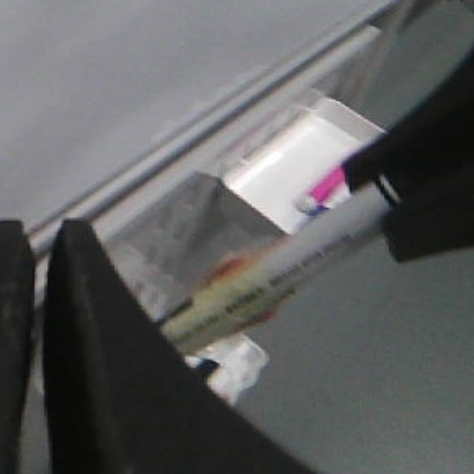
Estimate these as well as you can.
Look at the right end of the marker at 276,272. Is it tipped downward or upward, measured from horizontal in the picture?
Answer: up
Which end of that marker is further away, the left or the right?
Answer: left
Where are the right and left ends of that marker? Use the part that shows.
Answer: 385,199 and 170,343
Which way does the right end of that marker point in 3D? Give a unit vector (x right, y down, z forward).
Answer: x=0.78, y=-0.56, z=-0.29
